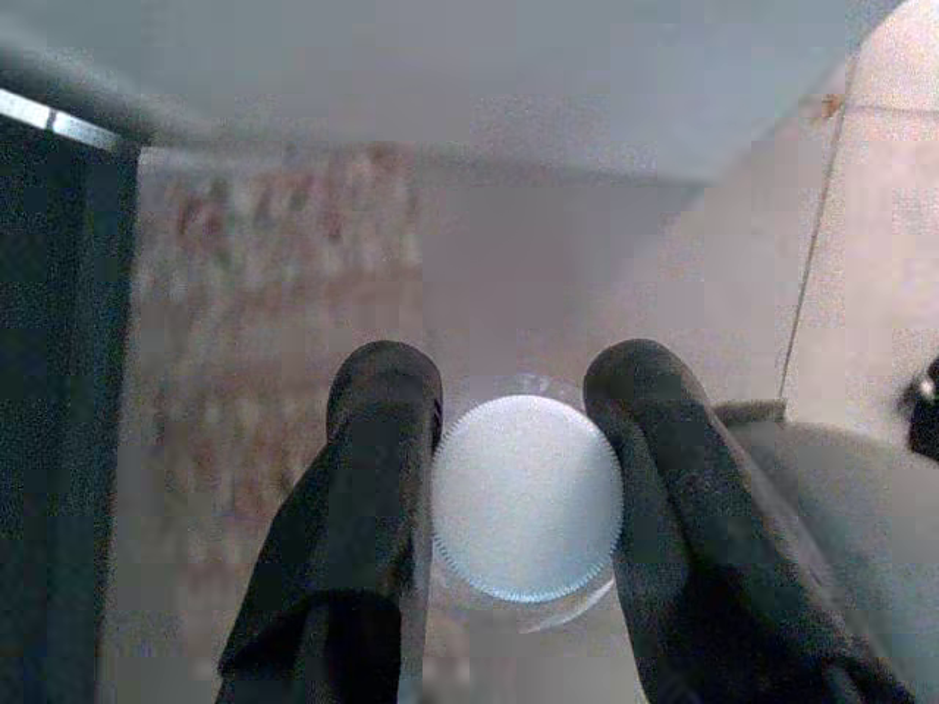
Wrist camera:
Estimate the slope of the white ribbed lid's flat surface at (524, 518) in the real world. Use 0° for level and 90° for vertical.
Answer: 21°
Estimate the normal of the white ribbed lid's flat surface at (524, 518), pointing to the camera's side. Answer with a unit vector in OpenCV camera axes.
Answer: x=-0.08, y=-0.24, z=-0.97
